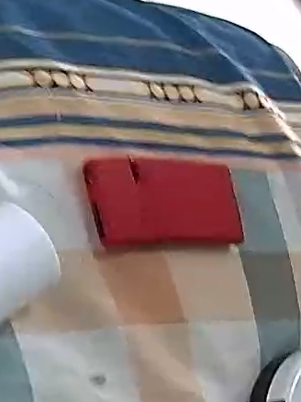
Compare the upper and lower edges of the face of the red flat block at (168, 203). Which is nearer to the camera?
the lower edge
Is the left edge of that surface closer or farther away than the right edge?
closer
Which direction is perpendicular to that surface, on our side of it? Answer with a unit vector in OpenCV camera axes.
(0.50, -0.27, -0.83)
